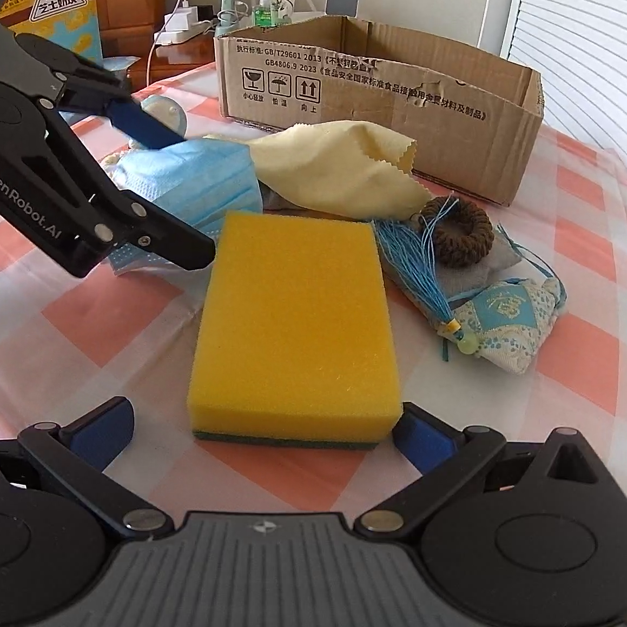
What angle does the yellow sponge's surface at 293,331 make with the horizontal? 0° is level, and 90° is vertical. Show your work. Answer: Normal (right, down, forward): x=0.13, y=-0.61, z=-0.78
Up: x=0.09, y=-0.64, z=-0.77
Result: 3°.
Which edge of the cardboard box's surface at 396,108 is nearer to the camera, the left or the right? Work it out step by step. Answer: Normal (right, down, forward): x=-0.47, y=0.66, z=-0.59
Result: Right.
